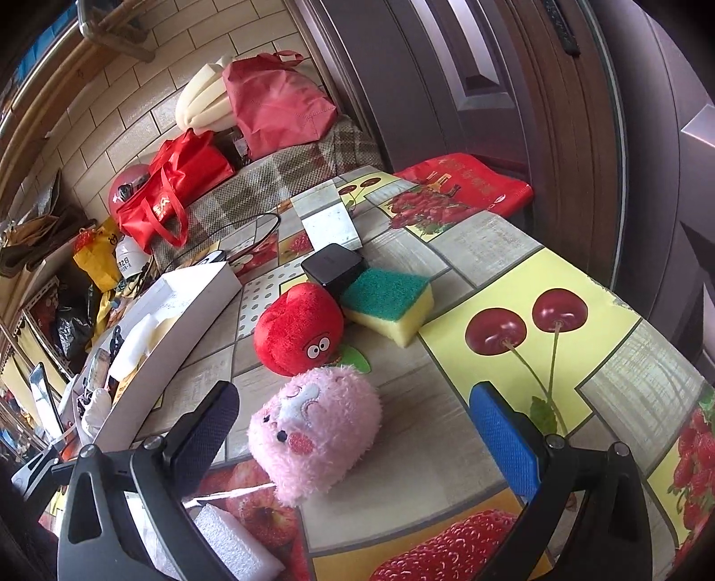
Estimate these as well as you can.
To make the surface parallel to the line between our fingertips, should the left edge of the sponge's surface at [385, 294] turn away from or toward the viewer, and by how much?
turn it toward the viewer by 24 deg
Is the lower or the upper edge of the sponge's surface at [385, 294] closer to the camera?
lower
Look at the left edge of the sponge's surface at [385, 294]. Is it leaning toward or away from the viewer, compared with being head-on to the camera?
away
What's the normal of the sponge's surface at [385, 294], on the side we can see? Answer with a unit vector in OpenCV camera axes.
[-0.39, -0.71, -0.58]
